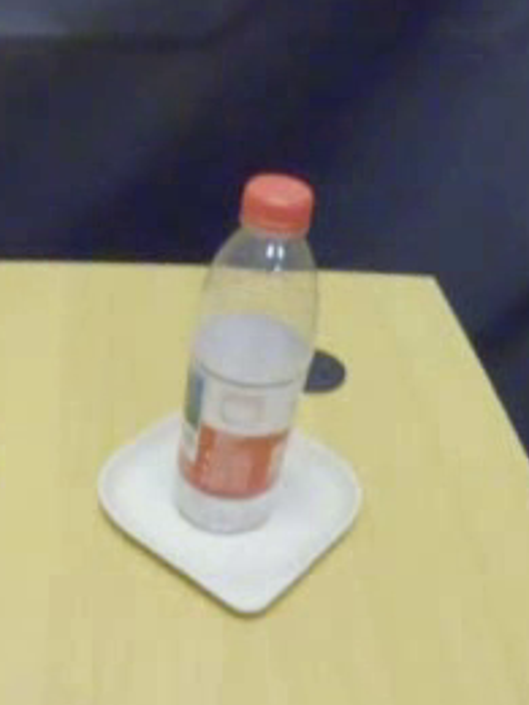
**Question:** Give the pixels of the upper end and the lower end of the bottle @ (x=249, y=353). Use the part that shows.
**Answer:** (x=285, y=175) and (x=209, y=531)

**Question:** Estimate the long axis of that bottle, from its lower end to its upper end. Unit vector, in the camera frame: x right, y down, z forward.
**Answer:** (0.17, -0.86, -0.47)

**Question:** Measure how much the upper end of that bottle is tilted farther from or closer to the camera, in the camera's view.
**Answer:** closer to the camera by 30 degrees

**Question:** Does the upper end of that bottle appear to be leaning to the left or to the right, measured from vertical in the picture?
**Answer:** to the right

